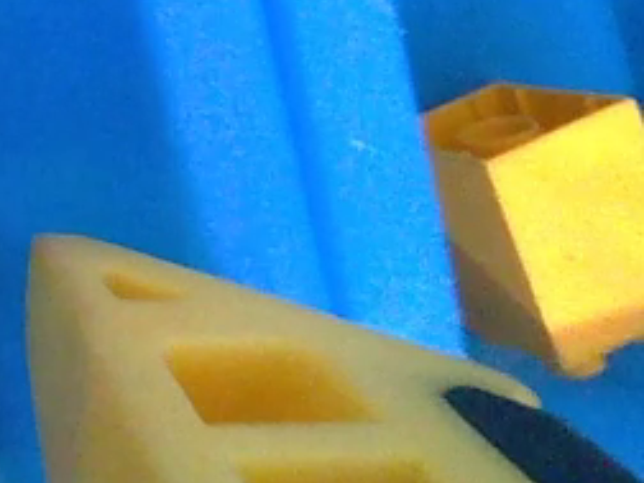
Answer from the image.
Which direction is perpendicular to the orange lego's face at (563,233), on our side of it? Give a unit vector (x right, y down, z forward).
[0.47, 0.21, -0.86]
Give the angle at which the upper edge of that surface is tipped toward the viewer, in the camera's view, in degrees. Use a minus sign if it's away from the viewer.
13
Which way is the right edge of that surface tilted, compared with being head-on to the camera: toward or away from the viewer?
Away.
